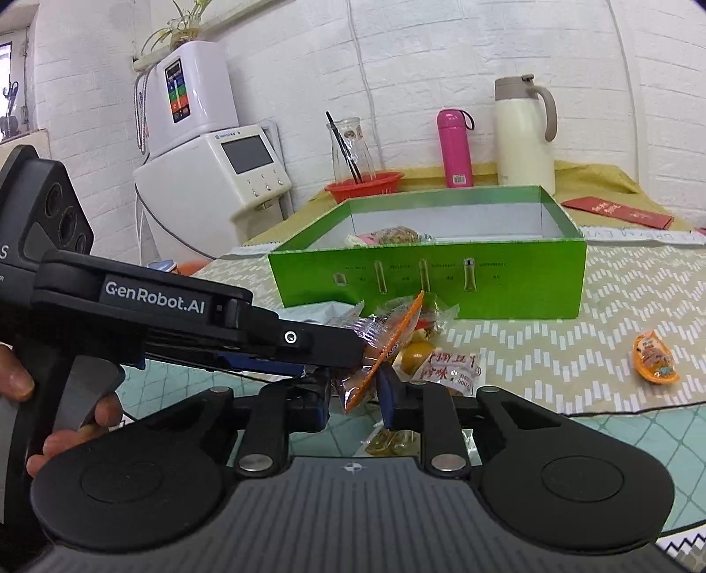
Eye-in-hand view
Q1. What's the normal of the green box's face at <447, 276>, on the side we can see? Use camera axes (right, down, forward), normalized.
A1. [-0.36, 0.48, -0.80]

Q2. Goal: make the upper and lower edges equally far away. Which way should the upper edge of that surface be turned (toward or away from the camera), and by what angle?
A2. Turn it away from the camera by 27°

